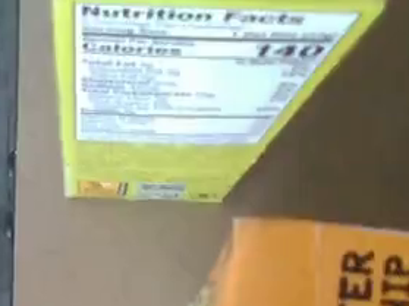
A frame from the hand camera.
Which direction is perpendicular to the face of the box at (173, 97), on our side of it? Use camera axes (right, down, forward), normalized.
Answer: (-0.02, 0.97, -0.24)
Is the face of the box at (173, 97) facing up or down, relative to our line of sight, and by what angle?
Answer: 73 degrees down.
